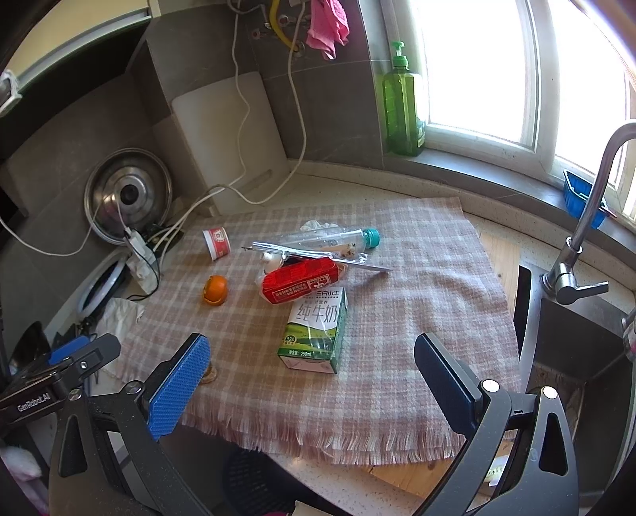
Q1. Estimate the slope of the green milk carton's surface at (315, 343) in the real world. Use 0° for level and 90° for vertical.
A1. 5°.

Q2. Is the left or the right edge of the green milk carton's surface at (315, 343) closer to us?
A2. The right edge.

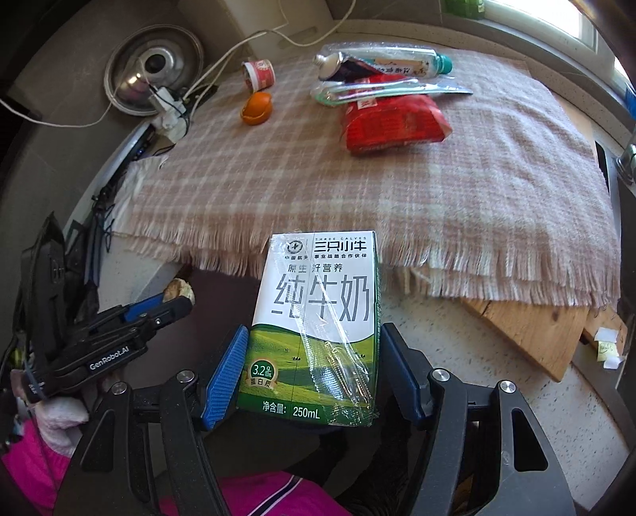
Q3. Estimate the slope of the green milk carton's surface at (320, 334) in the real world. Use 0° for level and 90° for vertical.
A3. 10°.

